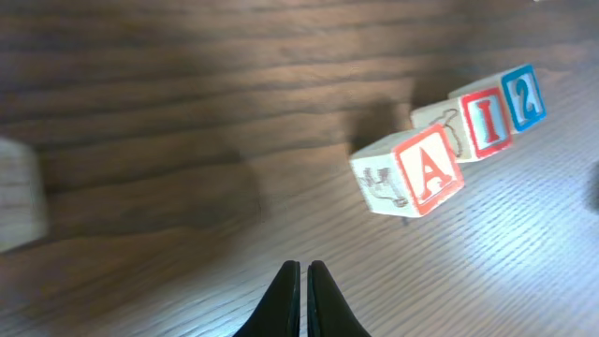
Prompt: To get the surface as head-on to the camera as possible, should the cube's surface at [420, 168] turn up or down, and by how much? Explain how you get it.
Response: Normal (right, down, forward): [0.38, -0.06, -0.92]
Result: turn it 5 degrees down

